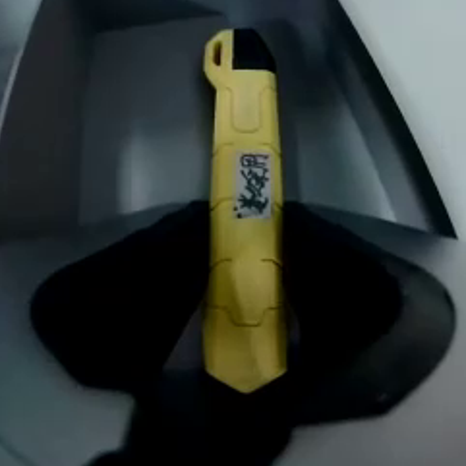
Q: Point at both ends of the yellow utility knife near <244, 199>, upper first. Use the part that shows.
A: <246, 29> and <244, 391>
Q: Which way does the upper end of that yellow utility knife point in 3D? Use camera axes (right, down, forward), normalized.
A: x=0.01, y=-1.00, z=-0.08
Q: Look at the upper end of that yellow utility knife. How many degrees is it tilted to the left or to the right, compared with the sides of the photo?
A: 0°.
